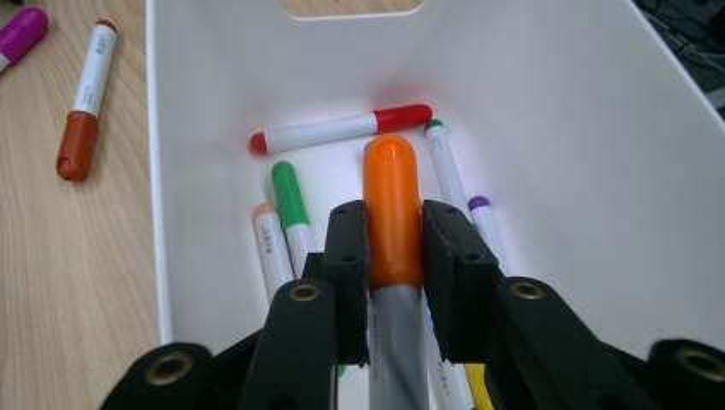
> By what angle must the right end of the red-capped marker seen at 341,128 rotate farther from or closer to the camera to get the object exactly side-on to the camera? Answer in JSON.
{"turn": "closer", "degrees": 12}
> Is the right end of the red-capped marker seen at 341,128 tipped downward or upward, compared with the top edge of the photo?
up
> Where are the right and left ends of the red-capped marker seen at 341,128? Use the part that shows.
432,112 and 249,145
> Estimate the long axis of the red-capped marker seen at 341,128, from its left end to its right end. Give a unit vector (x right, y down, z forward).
[0.95, -0.22, 0.21]
